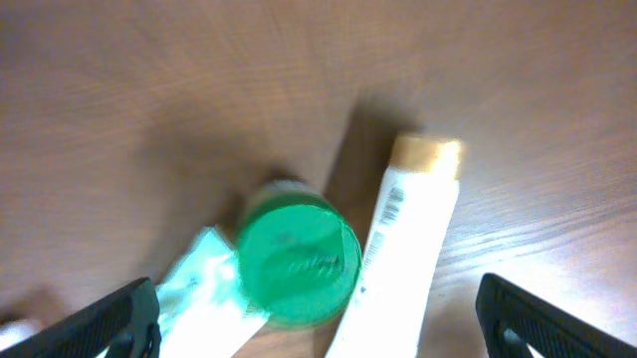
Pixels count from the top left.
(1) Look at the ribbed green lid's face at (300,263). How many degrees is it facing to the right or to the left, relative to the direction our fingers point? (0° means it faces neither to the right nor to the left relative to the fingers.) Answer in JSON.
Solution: {"direction": "right", "degrees": 11}
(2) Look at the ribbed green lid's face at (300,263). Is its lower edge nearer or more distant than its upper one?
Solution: more distant
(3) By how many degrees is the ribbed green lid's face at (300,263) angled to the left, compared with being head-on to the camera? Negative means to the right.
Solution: -7
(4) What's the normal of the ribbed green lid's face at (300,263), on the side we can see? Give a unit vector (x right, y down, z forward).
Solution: [0.17, 0.13, -0.98]
